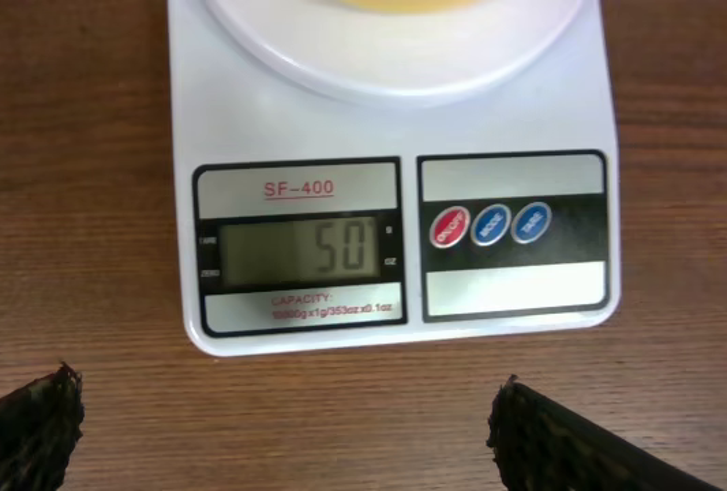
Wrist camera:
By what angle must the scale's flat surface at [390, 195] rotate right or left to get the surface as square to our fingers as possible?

Turn it left by 5°.

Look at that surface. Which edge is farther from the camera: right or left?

Right.

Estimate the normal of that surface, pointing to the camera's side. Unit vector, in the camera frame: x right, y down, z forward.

x=0.23, y=0.01, z=-0.97

